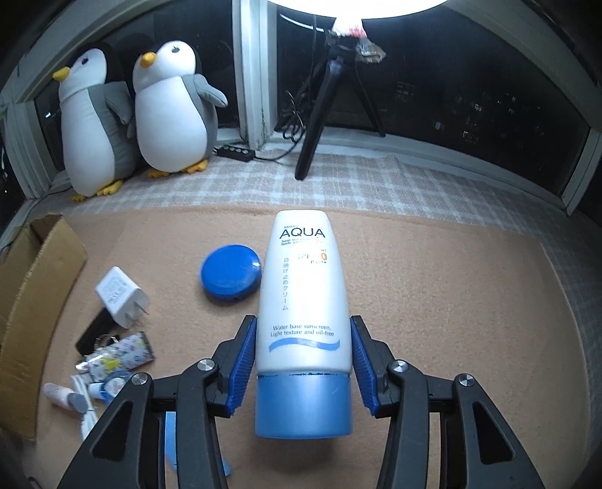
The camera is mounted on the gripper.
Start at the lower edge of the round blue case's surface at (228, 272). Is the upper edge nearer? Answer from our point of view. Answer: No
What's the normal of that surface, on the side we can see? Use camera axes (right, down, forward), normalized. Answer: (0.03, -0.64, -0.77)
